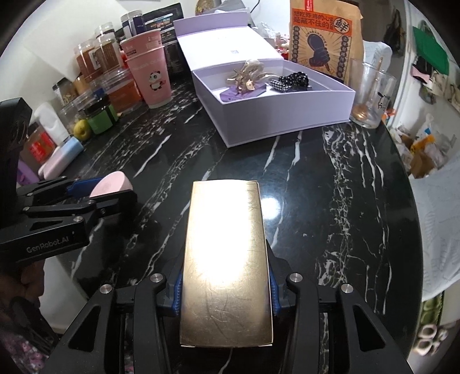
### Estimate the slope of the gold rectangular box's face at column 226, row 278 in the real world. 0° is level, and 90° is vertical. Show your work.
Normal (right, down, forward): (0.01, -0.61, -0.79)
Up: (-0.11, -0.63, -0.77)
Result: 7 degrees.

